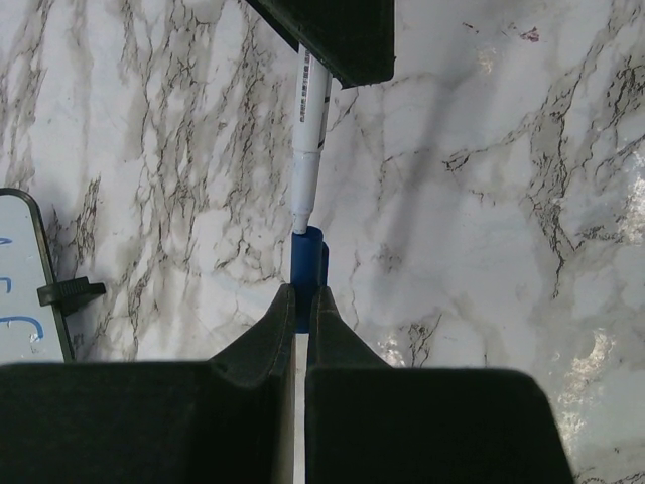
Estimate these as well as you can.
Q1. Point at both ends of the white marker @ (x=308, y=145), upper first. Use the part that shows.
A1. (x=317, y=47) and (x=301, y=233)

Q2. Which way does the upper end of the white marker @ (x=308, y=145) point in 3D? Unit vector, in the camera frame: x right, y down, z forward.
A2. x=0.10, y=-0.85, z=-0.52

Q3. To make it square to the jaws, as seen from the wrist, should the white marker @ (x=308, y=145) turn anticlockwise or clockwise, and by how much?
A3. Turn it 7 degrees anticlockwise.

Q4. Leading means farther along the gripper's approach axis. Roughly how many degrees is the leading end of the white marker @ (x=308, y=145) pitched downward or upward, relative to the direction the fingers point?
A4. 72 degrees upward.

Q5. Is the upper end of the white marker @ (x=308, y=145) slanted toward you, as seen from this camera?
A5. Yes.

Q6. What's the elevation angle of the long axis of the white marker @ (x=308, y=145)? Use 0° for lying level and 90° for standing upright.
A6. 29 degrees.

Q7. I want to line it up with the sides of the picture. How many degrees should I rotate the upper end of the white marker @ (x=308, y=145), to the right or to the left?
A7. Turn it 5 degrees to the left.

